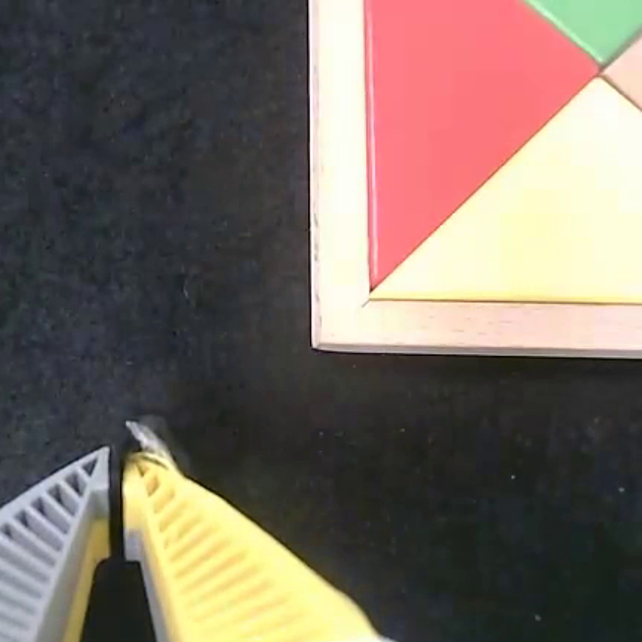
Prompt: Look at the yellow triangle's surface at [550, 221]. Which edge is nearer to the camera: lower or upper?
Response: The lower edge

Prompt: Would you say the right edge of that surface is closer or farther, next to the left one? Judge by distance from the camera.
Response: Farther

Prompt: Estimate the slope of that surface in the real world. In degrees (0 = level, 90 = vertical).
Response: 1 deg

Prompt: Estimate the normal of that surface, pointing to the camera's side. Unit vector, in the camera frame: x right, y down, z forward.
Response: [0.21, -0.15, -0.97]

